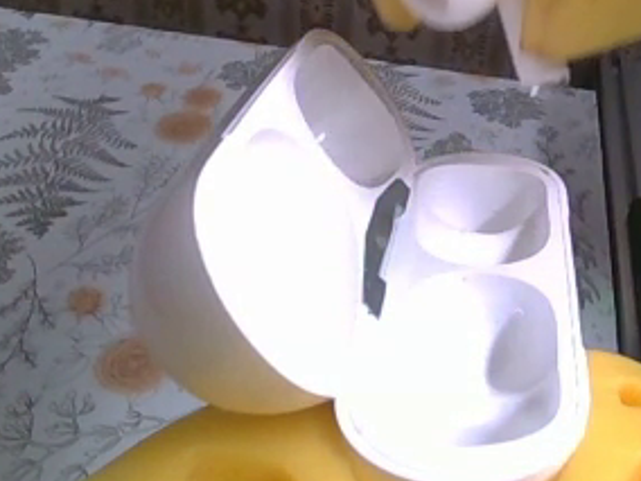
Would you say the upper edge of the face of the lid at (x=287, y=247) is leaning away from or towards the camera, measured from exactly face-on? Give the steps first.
Normal (right, down, forward): (0.78, -0.44, -0.43)
Result: away from the camera
